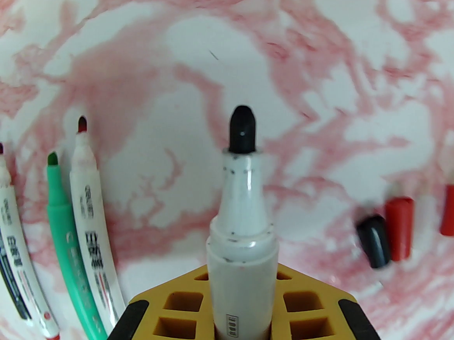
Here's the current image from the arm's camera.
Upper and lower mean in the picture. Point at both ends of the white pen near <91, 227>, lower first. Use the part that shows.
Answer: <121, 332> and <82, 116>
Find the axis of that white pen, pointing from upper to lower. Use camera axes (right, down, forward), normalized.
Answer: x=0.09, y=1.00, z=0.03
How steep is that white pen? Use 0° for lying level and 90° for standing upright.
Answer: 3°
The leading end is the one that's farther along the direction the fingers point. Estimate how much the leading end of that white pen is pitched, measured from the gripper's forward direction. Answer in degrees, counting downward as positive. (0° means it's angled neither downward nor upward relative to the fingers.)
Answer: -59
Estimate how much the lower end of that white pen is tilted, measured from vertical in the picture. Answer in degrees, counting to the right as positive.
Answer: 10
